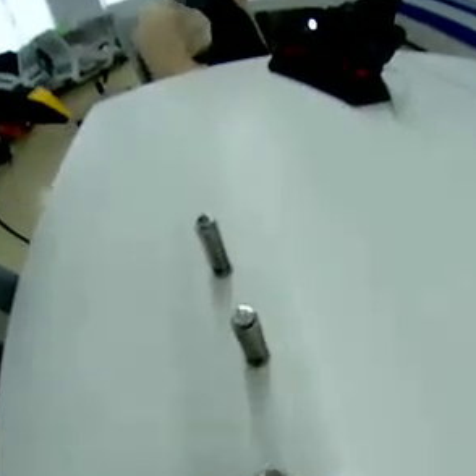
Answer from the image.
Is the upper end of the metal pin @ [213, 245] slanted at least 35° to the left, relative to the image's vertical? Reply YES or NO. NO
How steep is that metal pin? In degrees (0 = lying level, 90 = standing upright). 89°.
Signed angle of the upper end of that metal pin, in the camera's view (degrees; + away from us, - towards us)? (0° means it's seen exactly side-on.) -45
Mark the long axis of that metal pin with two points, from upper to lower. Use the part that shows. [202, 214] and [225, 276]
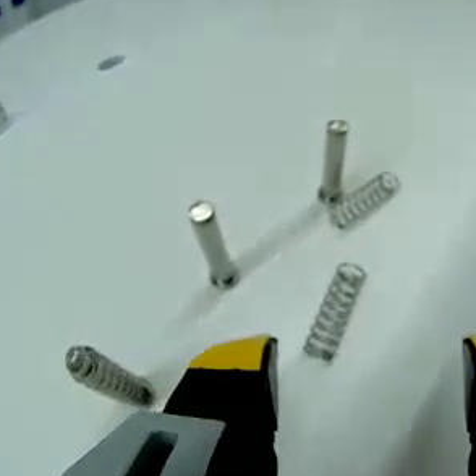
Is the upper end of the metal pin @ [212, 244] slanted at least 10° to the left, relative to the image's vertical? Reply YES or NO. YES
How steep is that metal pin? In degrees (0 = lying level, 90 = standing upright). 89°.
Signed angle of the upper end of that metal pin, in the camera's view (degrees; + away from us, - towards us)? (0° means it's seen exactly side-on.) -54
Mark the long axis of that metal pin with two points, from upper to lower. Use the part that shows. [197, 201] and [229, 286]
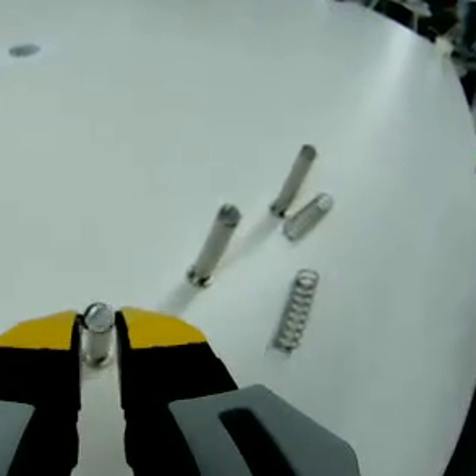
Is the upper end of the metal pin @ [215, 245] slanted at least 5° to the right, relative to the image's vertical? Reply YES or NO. YES
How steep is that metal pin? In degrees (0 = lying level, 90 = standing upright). 89°.
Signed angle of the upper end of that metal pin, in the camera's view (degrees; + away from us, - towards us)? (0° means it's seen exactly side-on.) -51
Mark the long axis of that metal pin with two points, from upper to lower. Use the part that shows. [234, 205] and [194, 284]
